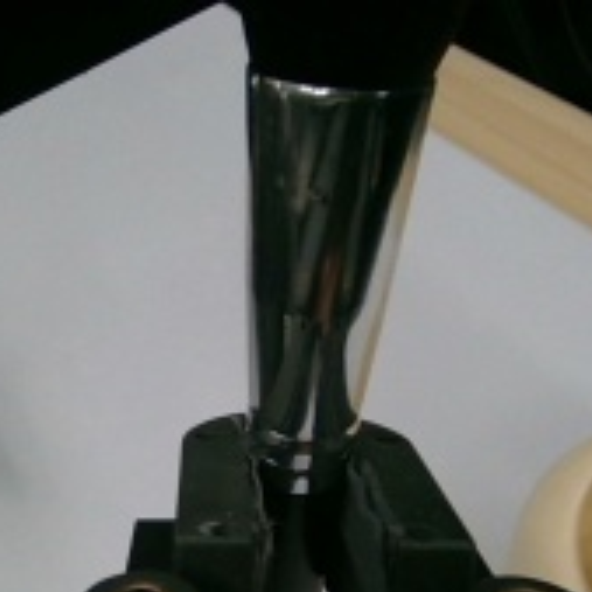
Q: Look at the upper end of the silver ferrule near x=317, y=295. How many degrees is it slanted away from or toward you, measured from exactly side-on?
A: 33° toward.
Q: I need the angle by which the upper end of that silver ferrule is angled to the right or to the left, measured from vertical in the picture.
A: 7° right.
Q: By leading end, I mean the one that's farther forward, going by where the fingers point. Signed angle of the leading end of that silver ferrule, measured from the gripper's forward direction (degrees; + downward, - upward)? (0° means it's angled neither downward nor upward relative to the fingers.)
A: 68
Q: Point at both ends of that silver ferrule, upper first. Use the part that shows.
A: x=343, y=81 and x=294, y=492
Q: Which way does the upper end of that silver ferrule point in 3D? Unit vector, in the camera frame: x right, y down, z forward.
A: [0.08, -0.86, -0.51]
